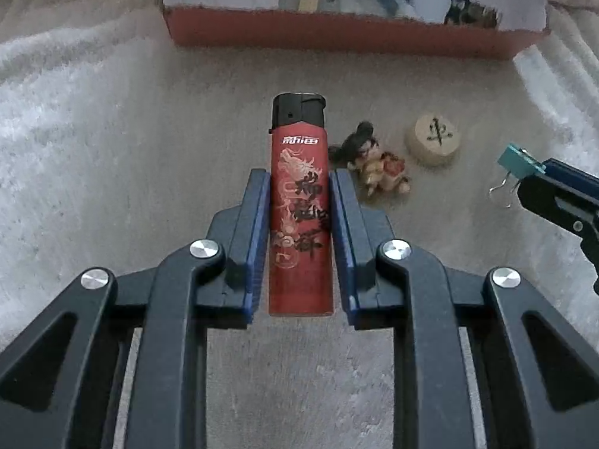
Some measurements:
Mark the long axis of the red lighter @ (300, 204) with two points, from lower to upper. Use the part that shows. (301, 315) and (299, 92)
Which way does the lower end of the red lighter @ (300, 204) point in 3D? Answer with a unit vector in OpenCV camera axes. x=0.01, y=0.98, z=-0.22
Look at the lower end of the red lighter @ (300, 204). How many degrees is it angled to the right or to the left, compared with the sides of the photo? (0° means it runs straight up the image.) right by 1 degree
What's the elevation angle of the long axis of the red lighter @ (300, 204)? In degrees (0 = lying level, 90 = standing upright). 6 degrees
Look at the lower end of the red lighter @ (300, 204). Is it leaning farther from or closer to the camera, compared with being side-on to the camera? closer
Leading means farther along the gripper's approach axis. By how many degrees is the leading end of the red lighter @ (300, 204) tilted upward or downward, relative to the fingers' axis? up by 40 degrees
